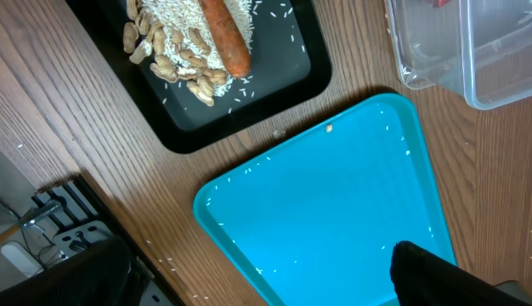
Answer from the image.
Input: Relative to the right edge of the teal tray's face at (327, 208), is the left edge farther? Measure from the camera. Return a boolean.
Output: False
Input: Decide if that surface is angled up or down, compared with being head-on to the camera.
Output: Down.
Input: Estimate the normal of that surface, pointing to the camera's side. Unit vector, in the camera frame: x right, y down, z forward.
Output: (0.13, 0.45, -0.89)
